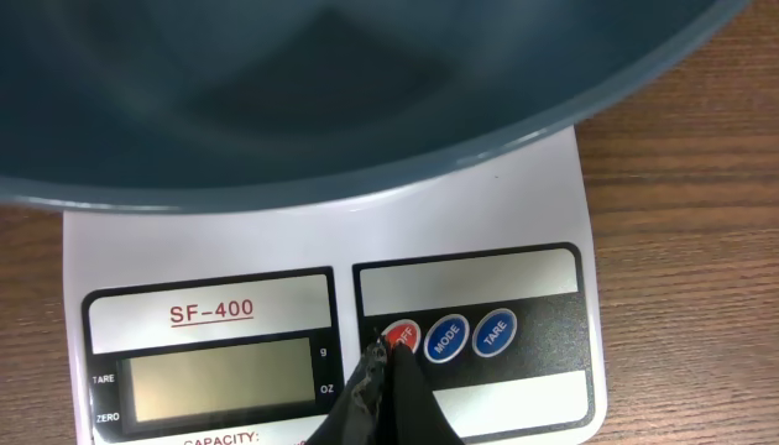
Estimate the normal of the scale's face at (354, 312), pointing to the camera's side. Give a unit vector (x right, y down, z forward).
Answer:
x=0.07, y=-0.04, z=-1.00
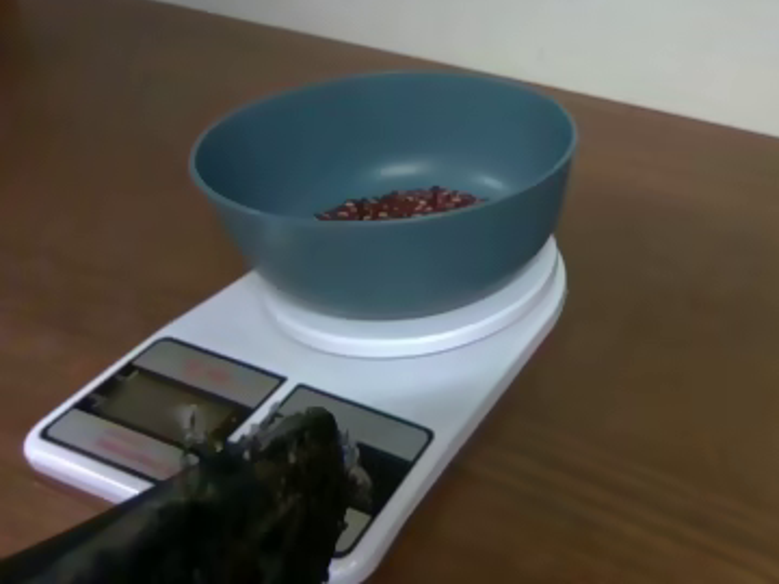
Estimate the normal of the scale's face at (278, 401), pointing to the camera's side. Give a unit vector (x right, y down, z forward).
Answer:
x=-0.17, y=-0.74, z=-0.65
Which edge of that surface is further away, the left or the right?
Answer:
Left
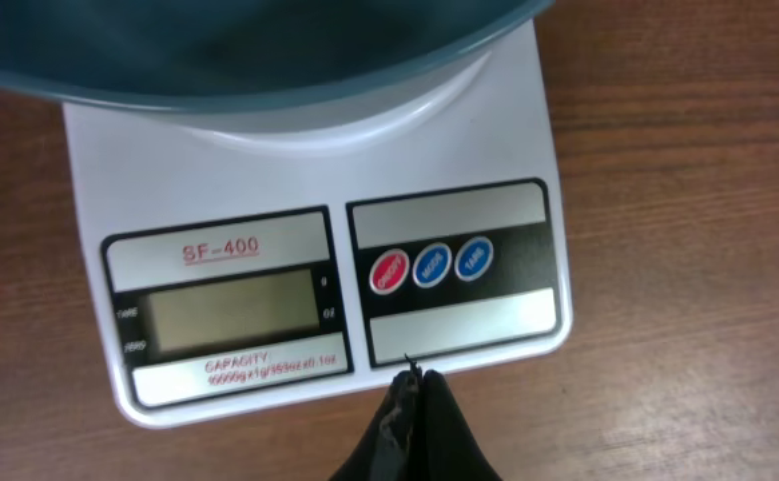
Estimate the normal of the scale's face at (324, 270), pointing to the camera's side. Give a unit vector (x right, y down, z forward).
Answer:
x=0.06, y=0.05, z=-1.00
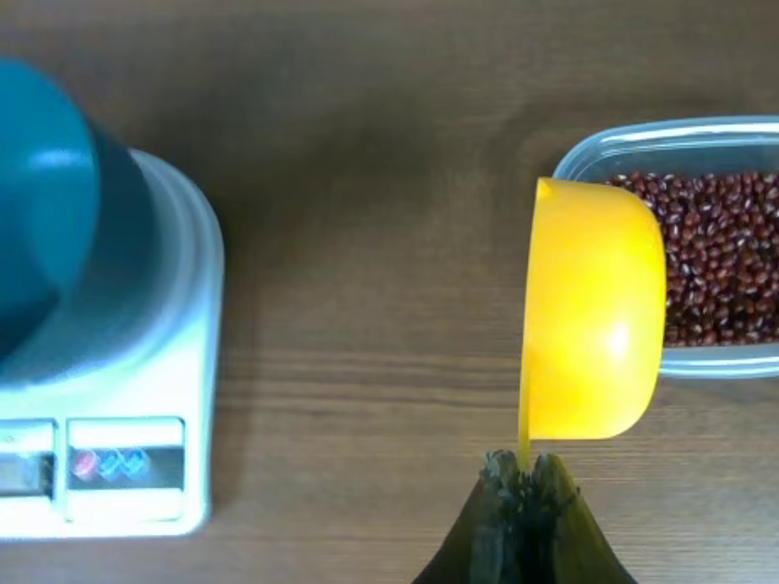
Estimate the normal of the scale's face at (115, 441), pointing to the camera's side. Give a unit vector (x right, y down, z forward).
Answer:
x=-0.30, y=-0.10, z=-0.95
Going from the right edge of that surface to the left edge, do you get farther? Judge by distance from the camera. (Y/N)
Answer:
Y
